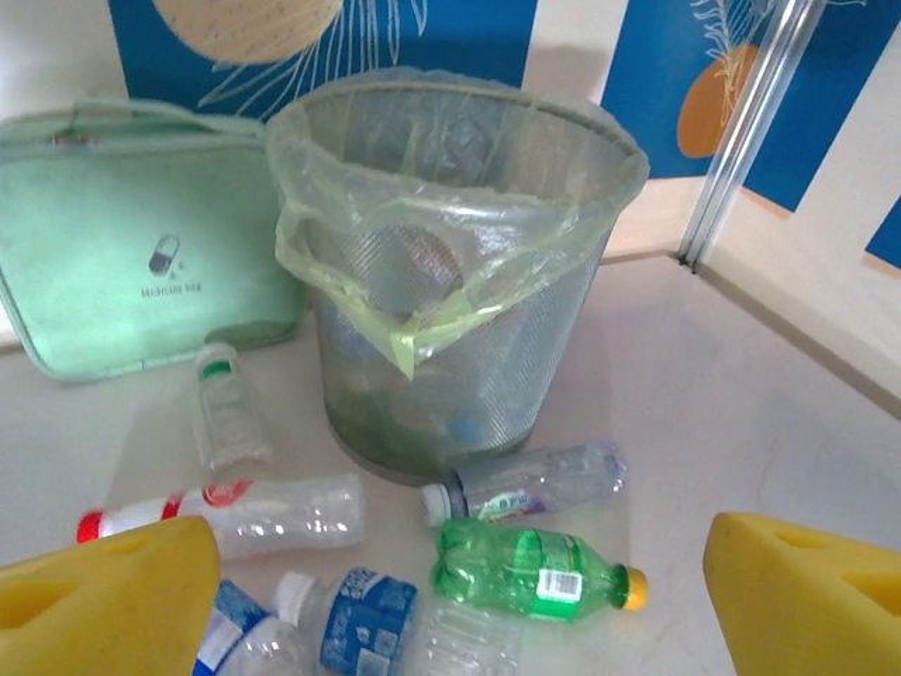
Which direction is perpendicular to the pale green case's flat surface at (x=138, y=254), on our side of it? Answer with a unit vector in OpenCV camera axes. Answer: (0.46, 0.57, -0.68)
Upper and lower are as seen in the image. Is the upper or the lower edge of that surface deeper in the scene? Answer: Lower
